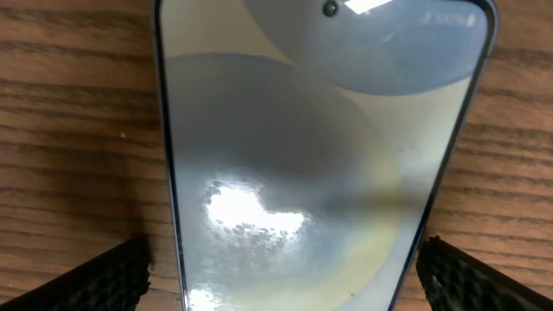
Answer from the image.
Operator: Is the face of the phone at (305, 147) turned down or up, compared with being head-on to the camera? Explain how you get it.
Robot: Normal (right, down, forward): (0.02, 0.42, -0.91)
Result: Down
